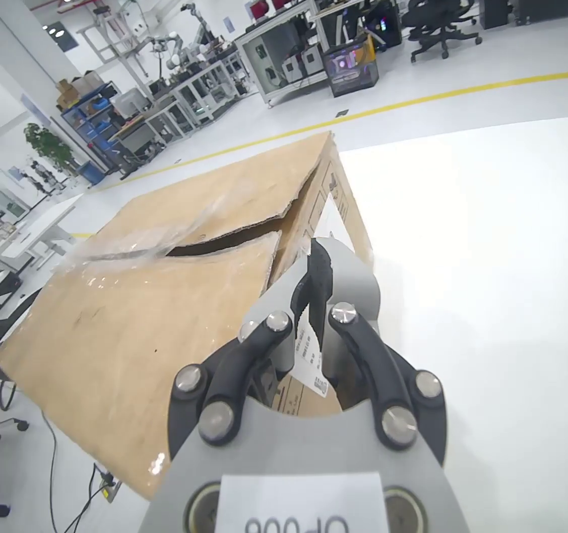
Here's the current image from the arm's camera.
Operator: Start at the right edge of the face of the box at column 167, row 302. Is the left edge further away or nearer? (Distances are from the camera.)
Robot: Further away.
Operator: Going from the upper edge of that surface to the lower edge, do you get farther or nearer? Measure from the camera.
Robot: Nearer.
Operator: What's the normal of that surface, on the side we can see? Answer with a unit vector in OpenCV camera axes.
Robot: (-0.48, -0.53, -0.70)
